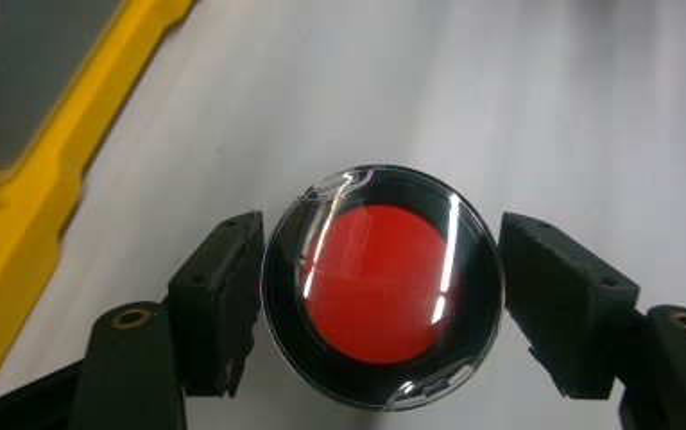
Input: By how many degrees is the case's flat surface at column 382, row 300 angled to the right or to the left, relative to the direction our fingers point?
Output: 2 degrees right
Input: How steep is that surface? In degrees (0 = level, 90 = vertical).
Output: 5 degrees
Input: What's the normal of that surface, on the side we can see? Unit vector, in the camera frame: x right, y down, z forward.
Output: [0.01, -0.25, -0.97]
